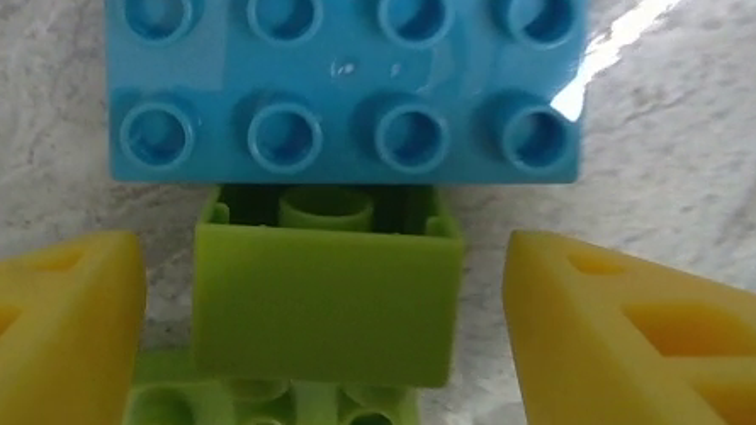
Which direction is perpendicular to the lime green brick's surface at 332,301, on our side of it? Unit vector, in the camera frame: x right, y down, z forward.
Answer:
x=0.05, y=0.38, z=-0.92
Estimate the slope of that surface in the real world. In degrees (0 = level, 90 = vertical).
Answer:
3 degrees
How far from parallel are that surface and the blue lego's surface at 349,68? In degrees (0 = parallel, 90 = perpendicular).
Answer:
2 degrees
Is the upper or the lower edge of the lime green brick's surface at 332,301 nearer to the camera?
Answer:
Upper
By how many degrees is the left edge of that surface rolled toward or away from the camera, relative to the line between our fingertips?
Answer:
1 degree away
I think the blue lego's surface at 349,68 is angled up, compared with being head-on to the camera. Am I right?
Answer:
No
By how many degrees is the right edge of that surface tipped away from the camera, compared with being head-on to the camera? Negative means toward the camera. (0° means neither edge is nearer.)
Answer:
3
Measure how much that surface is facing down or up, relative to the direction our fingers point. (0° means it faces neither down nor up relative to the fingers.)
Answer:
20 degrees up
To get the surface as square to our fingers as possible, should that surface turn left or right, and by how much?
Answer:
Turn it 1 degree left
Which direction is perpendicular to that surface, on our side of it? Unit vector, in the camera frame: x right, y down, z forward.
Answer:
x=0.09, y=0.37, z=-0.93
